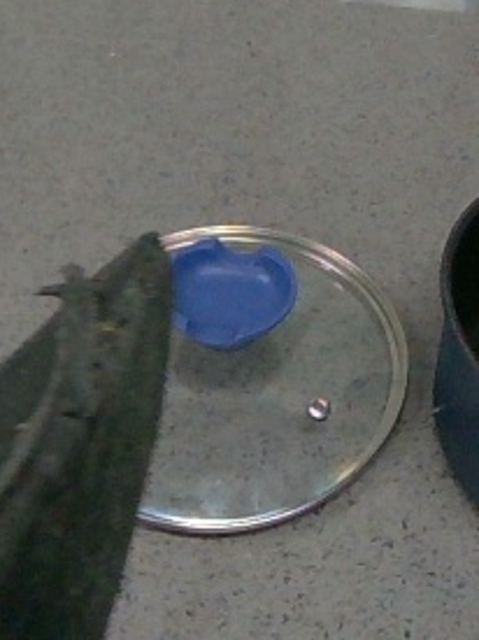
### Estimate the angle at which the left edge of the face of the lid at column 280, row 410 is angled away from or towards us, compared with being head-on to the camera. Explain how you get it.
Normal (right, down, forward): [-0.03, -0.69, -0.72]
Result: 0 degrees

